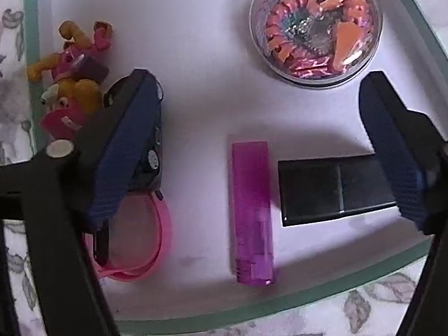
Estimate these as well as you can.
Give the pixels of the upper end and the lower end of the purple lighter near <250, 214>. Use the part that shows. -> <248, 140> and <253, 287>
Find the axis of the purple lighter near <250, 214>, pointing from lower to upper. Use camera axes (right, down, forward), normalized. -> x=-0.01, y=-1.00, z=0.03
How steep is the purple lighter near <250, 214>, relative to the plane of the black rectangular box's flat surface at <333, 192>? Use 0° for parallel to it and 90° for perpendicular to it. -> 1 degree.
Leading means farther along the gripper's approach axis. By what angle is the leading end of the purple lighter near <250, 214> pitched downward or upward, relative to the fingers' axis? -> Upward by 44 degrees.
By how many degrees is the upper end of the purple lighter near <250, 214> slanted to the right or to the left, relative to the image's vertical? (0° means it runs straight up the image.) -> To the left by 2 degrees.
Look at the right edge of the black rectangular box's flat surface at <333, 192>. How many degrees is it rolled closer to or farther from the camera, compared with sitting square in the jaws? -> Closer to the camera by 5 degrees.
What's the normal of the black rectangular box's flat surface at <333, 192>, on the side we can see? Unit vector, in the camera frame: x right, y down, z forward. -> x=-0.16, y=-0.02, z=-0.99
